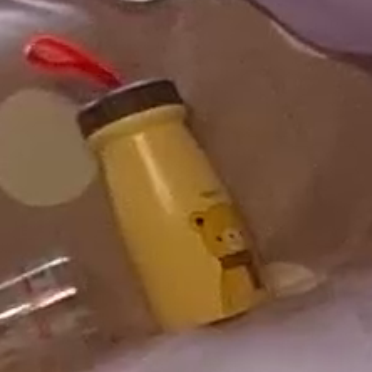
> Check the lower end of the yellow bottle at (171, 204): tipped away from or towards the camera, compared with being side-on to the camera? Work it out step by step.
Ends: lower (216, 323); upper (122, 86)
Axis, upper to lower (right, down, forward): (0.34, 0.92, -0.22)
Result: Towards the camera
